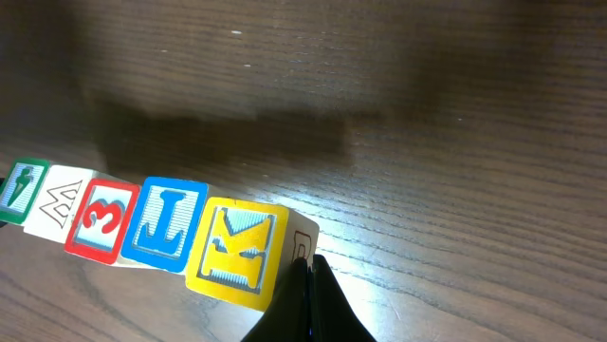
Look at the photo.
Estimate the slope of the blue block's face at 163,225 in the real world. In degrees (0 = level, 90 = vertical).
28 deg

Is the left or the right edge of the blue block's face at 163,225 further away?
the left edge

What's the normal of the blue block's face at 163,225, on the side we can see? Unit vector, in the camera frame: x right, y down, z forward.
[-0.31, -0.29, -0.91]

